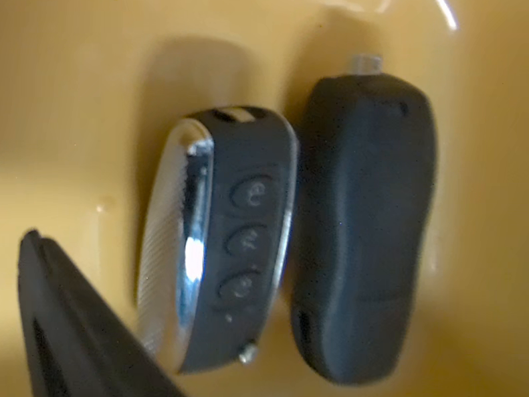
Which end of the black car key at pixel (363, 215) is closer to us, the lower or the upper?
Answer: upper
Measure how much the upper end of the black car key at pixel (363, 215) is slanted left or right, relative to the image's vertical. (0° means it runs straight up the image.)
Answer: right by 5°
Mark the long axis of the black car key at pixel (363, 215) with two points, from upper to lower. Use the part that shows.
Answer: (378, 57) and (347, 388)
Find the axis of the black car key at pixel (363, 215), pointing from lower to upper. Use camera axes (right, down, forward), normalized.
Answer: [0.15, -0.92, -0.37]
